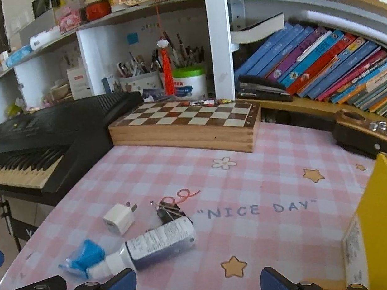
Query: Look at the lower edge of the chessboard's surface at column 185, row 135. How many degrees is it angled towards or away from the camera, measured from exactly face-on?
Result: away from the camera by 21 degrees
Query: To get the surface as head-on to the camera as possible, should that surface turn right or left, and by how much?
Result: turn it right by 22 degrees
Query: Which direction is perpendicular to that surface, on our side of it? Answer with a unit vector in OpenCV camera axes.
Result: x=-0.33, y=0.37, z=-0.87
